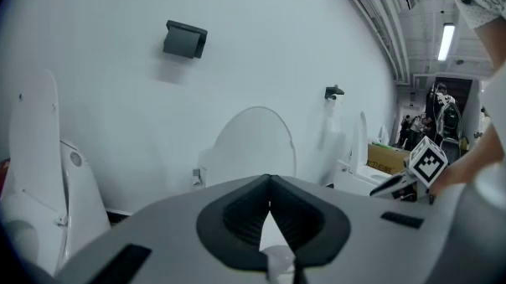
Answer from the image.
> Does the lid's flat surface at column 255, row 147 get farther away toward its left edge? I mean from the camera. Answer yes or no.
No.
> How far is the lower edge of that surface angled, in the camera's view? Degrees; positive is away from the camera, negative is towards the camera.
9
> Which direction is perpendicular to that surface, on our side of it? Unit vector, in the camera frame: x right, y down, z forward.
[0.44, 0.10, -0.89]
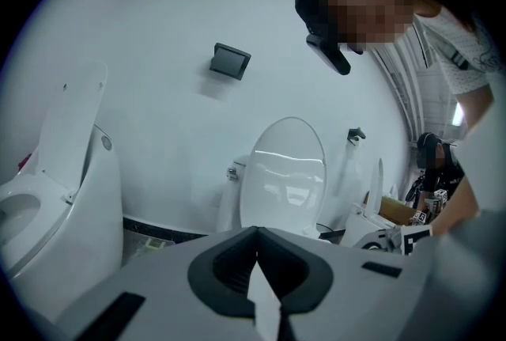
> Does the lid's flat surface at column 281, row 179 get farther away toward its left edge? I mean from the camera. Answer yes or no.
No.
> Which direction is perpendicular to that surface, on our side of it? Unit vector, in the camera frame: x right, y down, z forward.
[0.34, 0.03, -0.94]
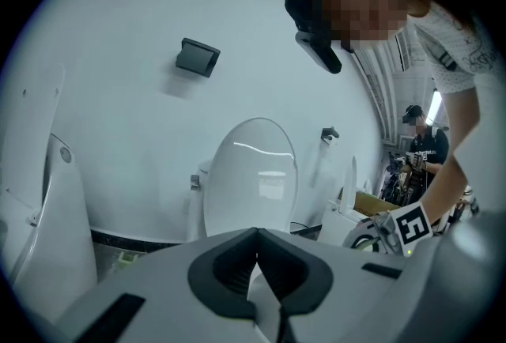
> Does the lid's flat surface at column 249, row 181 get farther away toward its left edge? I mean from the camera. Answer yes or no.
No.
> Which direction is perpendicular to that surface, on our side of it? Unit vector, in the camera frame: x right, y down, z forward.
[0.51, 0.03, -0.86]
